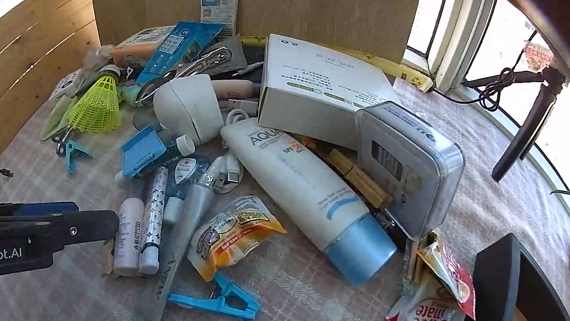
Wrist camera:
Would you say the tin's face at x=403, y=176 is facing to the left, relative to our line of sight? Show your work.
Normal (right, down, forward): (-0.87, 0.44, -0.25)
Result: yes
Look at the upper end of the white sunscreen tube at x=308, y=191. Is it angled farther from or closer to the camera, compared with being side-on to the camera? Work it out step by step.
Ends: upper x=231, y=119; lower x=377, y=271
Axis, lower to upper (right, down, forward): (-0.64, -0.62, 0.46)
Result: farther
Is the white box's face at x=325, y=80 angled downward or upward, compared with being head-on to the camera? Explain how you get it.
Normal (right, down, forward): (0.27, -0.65, -0.71)
Result: up
